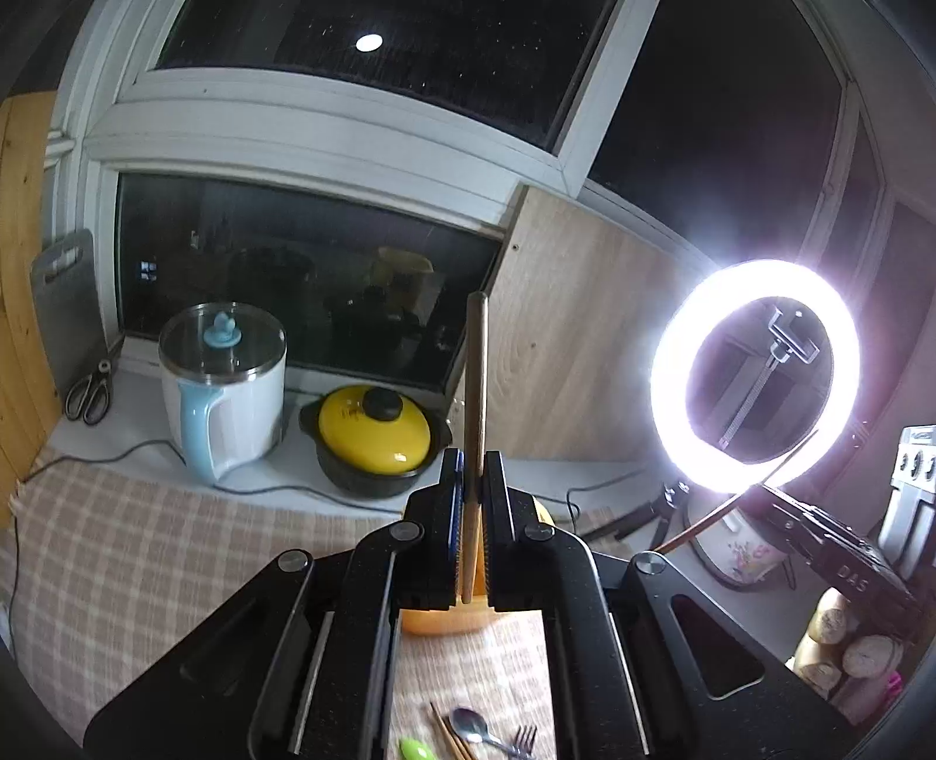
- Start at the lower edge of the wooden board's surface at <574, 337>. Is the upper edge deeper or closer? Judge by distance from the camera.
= Closer.
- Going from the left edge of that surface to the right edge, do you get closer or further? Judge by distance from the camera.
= Further.
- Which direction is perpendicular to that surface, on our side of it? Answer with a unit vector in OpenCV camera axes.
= (0.27, 0.48, -0.83)
